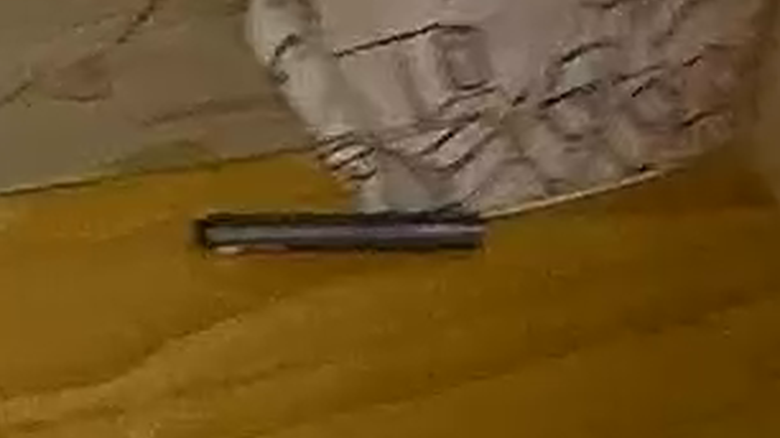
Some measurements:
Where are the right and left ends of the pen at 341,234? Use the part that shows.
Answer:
488,231 and 192,236
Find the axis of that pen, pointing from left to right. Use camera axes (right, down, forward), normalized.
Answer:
x=0.97, y=-0.01, z=0.26
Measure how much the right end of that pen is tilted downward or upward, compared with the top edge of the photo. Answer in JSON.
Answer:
{"direction": "up", "degrees": 1}
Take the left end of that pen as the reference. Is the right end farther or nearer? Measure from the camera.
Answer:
Farther.
